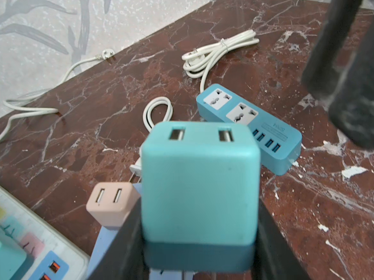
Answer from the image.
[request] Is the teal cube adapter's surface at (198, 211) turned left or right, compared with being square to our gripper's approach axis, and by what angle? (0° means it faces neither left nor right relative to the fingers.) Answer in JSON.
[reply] {"direction": "left", "degrees": 2}
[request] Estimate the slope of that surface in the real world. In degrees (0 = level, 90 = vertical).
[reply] 58°
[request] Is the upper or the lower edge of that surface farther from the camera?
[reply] the lower edge
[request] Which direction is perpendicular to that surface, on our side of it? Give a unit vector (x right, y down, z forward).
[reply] (-0.09, 0.35, -0.93)
